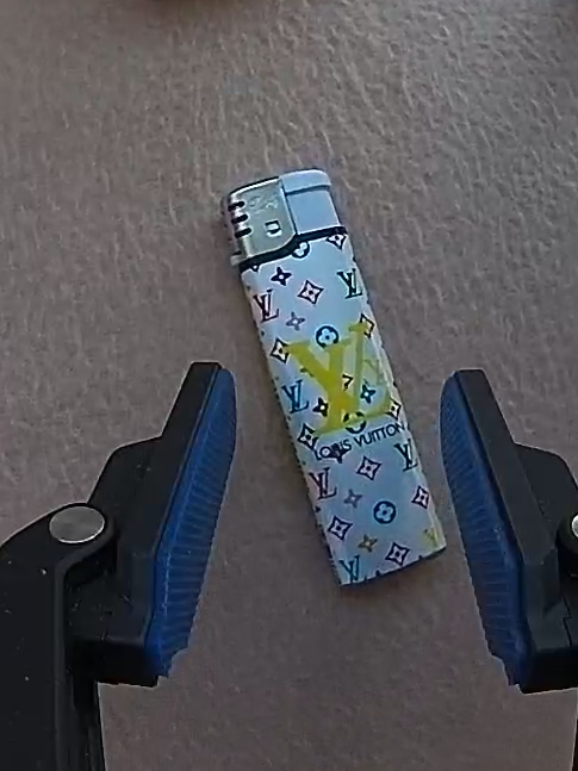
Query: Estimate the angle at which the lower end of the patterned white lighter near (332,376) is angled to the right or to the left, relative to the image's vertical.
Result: 17 degrees to the right.
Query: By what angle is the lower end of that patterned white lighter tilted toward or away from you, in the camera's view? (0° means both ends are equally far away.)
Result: 2 degrees toward me.
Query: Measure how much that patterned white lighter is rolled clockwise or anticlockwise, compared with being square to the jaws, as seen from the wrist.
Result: 20 degrees anticlockwise.
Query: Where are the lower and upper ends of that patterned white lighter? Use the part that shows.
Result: (395,573) and (272,177)
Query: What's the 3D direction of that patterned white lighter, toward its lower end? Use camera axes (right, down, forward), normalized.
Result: [0.28, 0.96, -0.03]
